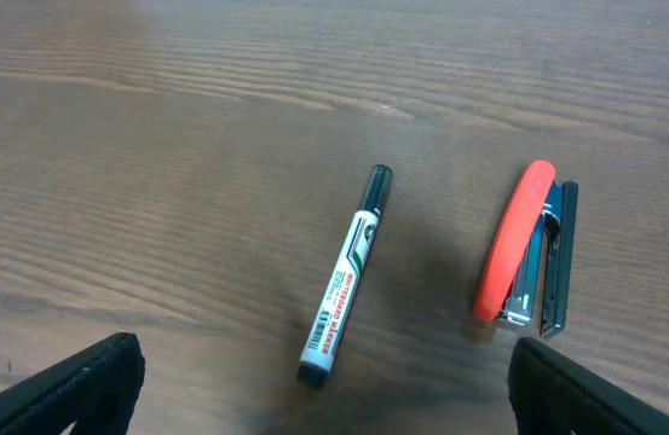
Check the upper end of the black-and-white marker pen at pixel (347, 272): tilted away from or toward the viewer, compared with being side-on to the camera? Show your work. Ends: upper (385, 166); lower (307, 385)
Axis, lower to upper (right, down, forward): [0.32, -0.80, 0.51]
Result: away
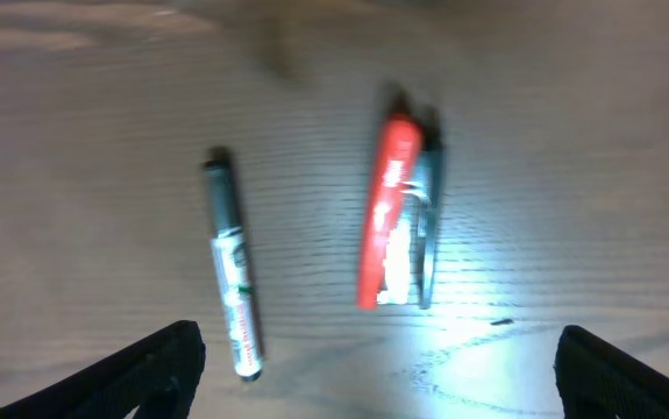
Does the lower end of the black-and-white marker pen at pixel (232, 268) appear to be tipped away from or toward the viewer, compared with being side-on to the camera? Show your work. Ends: lower (248, 382); upper (217, 160)
Axis, upper to lower (right, down, forward): [0.03, 0.94, 0.33]
Result: away
